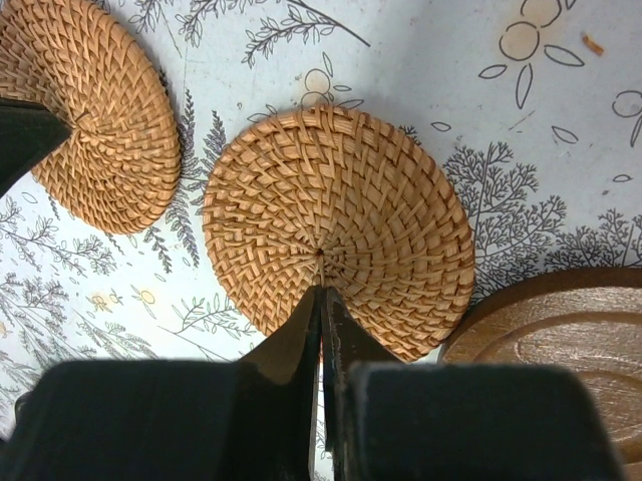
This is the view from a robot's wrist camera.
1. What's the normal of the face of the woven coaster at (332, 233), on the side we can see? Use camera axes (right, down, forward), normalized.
(-0.38, 0.41, -0.83)
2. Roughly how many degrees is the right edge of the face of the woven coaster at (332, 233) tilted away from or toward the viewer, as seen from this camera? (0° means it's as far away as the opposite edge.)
23° toward
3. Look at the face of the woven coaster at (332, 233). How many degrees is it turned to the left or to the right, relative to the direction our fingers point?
23° left
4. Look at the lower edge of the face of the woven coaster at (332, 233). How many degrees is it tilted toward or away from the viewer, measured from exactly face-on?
25° away
